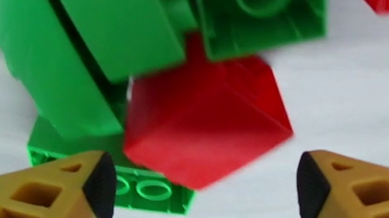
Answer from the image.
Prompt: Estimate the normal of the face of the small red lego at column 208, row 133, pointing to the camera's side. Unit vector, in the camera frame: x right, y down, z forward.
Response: x=0.05, y=0.69, z=-0.72

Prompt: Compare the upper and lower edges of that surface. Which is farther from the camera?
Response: Lower

